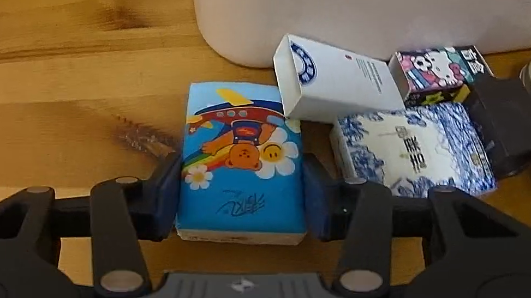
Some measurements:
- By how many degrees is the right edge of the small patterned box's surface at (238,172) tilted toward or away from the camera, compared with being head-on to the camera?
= Away by 1 degree
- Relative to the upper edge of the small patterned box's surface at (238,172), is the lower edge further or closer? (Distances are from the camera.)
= Closer
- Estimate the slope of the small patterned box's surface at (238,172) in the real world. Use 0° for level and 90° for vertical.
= 1 degree
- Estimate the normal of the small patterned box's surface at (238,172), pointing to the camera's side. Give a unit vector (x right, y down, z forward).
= (0.06, -0.46, -0.89)
